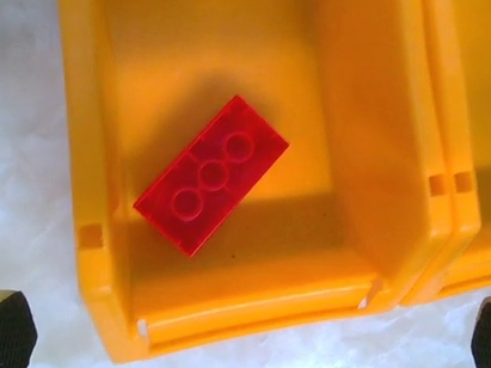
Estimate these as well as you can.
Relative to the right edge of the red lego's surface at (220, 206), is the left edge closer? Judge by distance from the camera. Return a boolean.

true

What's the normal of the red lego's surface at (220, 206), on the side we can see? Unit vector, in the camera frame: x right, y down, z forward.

[0.19, 0.00, -0.98]

